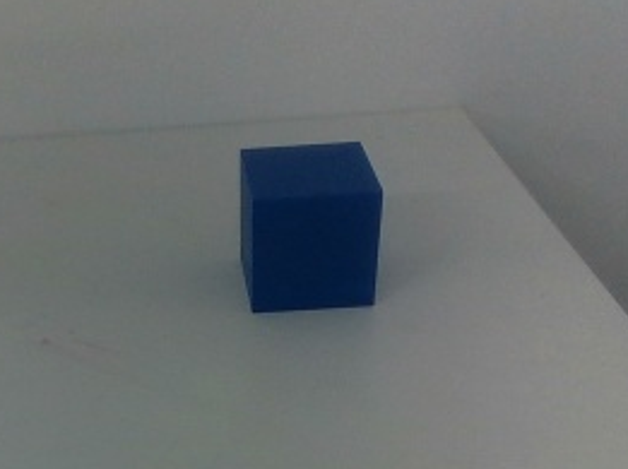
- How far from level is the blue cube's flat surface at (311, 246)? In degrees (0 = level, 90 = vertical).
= 89 degrees.
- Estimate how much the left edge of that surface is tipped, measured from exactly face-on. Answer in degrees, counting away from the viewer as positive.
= -12
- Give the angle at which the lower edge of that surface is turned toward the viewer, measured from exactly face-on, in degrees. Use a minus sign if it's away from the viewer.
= -27
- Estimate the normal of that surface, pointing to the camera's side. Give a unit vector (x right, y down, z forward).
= (0.18, 0.44, -0.88)
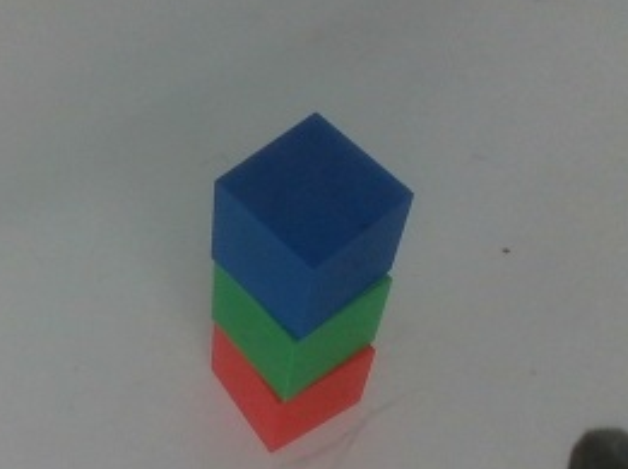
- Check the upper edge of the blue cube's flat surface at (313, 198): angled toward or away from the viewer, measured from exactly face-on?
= Away.
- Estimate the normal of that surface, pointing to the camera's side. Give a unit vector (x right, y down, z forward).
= (0.07, -0.47, -0.88)
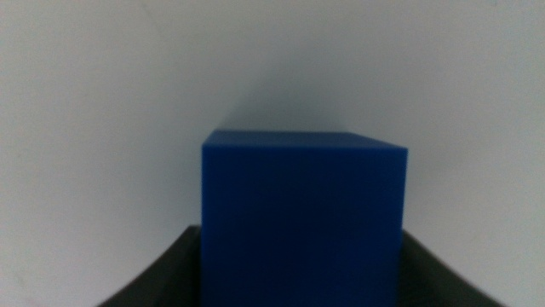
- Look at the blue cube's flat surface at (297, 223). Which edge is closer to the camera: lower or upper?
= Upper.
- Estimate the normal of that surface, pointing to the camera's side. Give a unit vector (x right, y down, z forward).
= (0.05, 0.10, -0.99)
